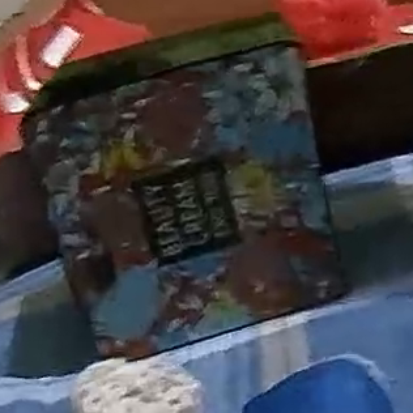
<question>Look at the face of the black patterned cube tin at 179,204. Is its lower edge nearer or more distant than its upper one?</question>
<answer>more distant</answer>
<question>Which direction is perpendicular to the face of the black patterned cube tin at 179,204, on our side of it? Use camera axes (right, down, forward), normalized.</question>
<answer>x=0.01, y=0.38, z=-0.92</answer>
